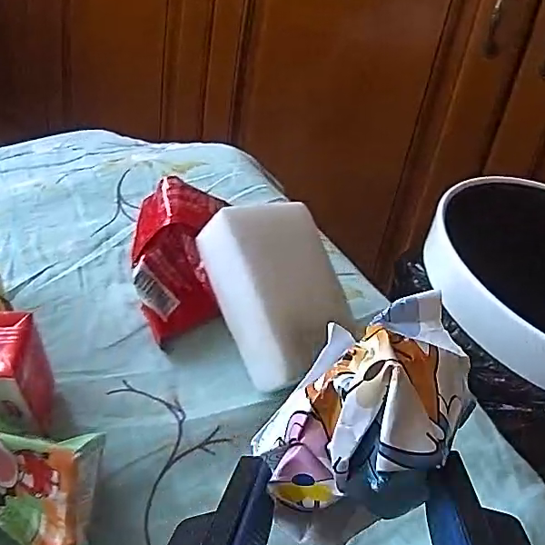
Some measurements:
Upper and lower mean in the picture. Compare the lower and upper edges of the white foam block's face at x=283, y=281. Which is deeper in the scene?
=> Upper
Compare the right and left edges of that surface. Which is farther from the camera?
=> Right
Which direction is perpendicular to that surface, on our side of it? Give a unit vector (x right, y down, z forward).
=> x=0.51, y=-0.41, z=-0.76
